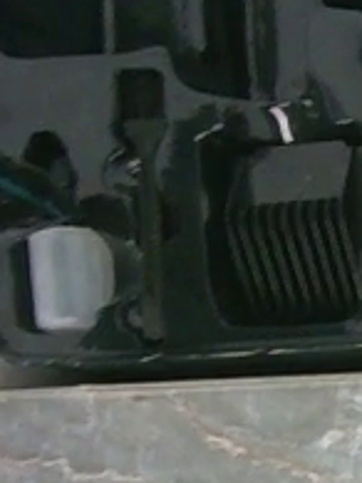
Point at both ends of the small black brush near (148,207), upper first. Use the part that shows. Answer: (140,68) and (155,340)
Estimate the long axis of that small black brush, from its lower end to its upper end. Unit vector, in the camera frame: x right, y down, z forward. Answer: (0.00, -0.98, 0.21)
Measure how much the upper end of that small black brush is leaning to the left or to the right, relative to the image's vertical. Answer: To the left by 3°
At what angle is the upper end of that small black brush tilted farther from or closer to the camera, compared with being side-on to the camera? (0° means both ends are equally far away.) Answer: Farther from the camera by 14°
